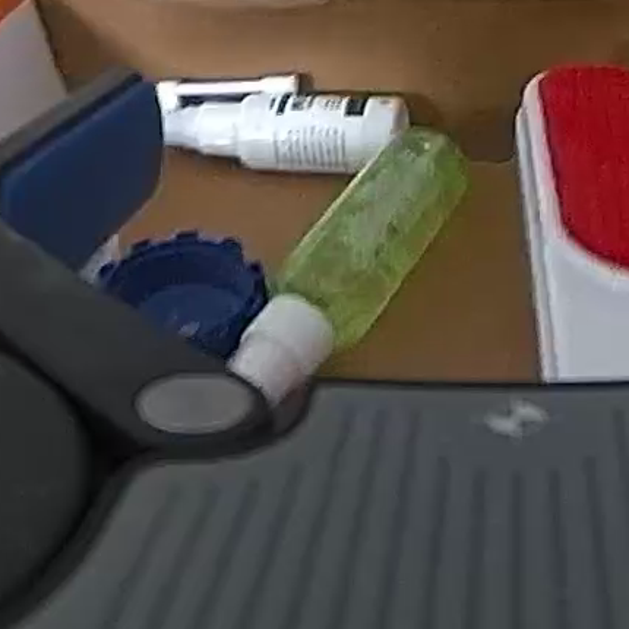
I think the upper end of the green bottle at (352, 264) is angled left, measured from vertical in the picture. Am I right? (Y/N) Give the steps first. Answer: Ends: upper (449, 139); lower (253, 387)
Result: N
